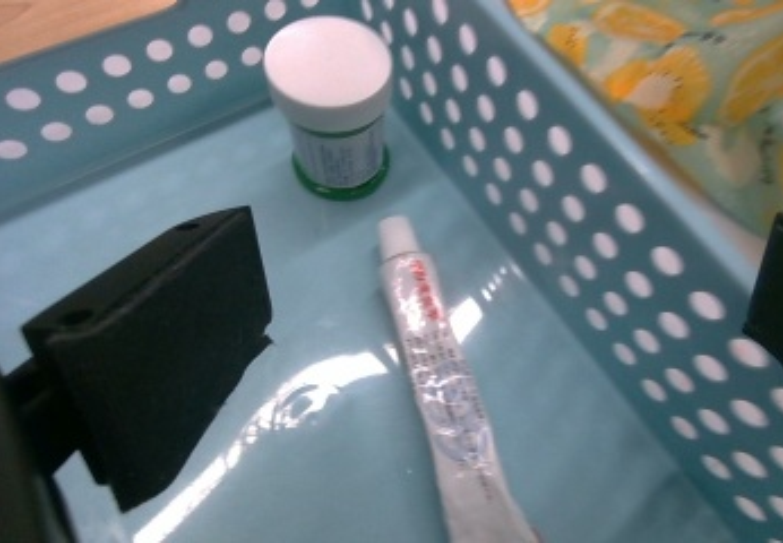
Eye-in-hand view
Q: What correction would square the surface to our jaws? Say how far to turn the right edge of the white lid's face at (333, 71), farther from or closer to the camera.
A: turn it closer to the camera by 8 degrees
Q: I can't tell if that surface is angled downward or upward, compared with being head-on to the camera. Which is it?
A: upward
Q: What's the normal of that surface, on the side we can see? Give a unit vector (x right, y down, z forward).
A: x=-0.02, y=-0.39, z=-0.92
